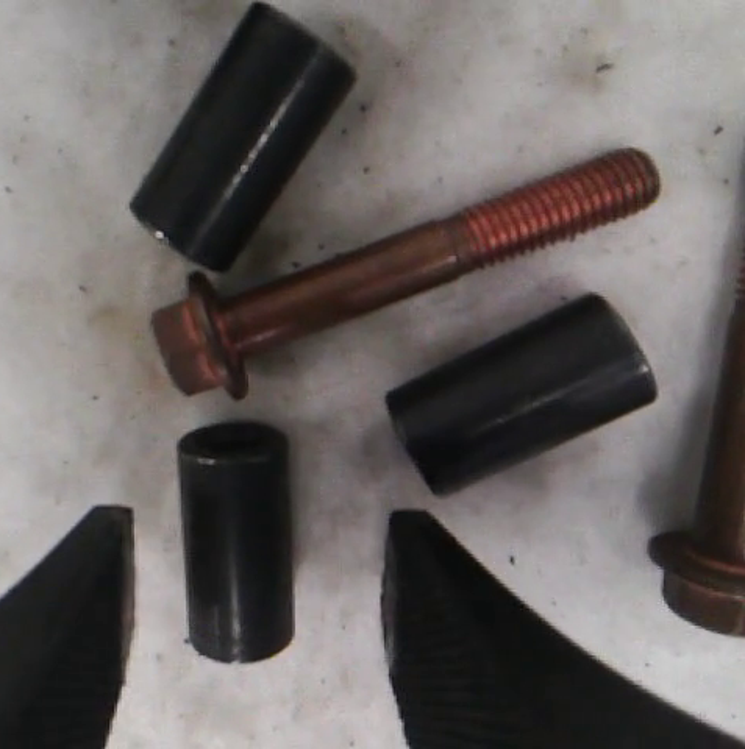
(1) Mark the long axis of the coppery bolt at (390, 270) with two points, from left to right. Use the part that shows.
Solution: (163, 359) and (656, 166)
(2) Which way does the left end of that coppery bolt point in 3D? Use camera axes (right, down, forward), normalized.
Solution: x=-0.93, y=0.36, z=-0.03
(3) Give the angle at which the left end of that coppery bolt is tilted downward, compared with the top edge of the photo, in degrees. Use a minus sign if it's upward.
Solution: 21
